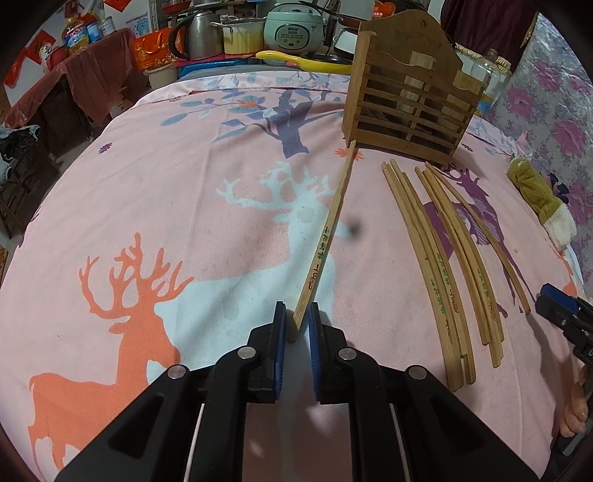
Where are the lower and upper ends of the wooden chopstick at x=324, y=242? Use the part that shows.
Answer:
x=290, y=342 and x=355, y=140
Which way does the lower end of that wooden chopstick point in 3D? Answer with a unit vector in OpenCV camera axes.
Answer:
[-0.32, 0.75, -0.57]
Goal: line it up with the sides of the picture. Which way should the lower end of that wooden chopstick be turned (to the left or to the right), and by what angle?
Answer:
Turn it right by 18°
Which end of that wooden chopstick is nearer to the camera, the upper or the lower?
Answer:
Lower
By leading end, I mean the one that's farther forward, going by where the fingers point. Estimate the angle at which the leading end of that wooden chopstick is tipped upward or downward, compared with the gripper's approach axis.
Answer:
Up by 41°
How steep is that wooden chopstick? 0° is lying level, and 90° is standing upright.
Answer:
0°
